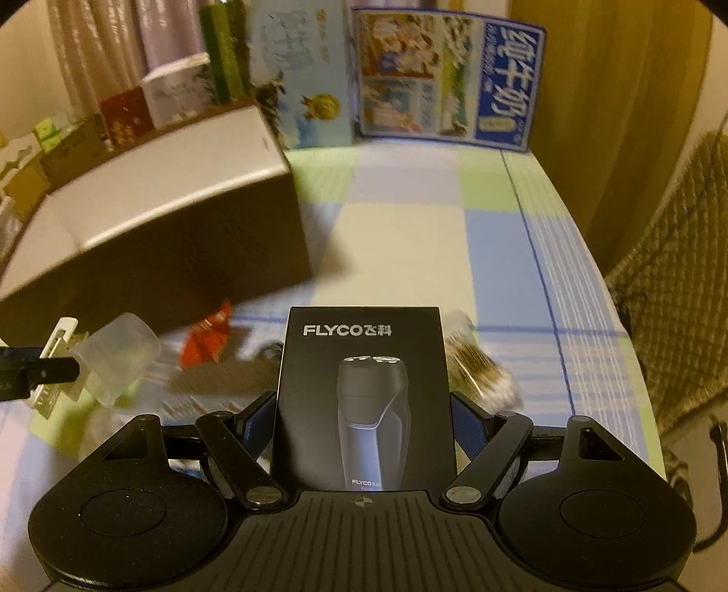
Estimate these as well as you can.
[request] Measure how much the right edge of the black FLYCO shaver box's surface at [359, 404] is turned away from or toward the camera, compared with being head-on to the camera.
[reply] toward by 3°
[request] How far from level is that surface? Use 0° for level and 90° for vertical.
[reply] 1°
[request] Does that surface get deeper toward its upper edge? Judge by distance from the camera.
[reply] yes
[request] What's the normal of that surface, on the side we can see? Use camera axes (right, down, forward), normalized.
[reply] x=-0.03, y=-0.63, z=-0.77
